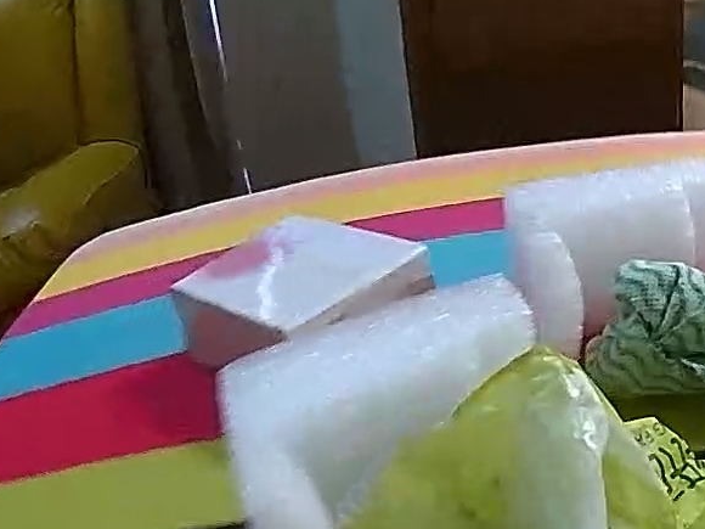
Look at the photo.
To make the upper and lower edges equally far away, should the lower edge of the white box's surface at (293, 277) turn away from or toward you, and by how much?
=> Turn it away from me by 65 degrees.
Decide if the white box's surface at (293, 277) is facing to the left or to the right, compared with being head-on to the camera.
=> Left.
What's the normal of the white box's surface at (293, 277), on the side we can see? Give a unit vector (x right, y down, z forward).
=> [-0.21, -0.89, -0.41]
